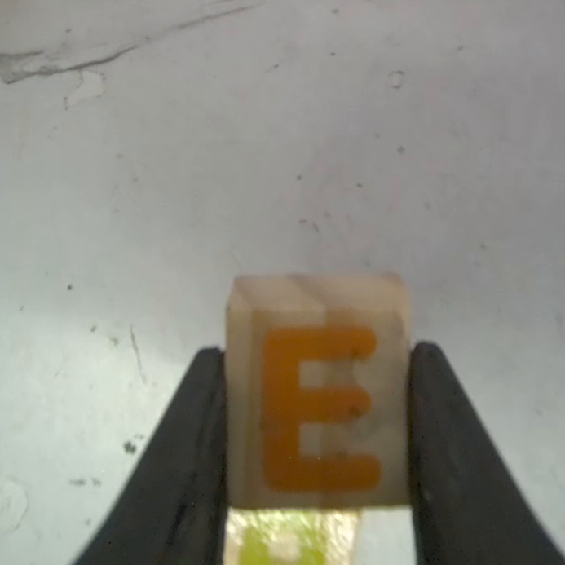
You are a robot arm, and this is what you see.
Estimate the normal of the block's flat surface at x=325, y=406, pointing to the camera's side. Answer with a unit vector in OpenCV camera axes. x=-0.04, y=0.29, z=-0.96
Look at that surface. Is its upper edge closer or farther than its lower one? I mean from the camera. closer
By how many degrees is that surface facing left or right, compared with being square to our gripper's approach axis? 1° right
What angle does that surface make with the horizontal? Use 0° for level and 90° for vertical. 2°
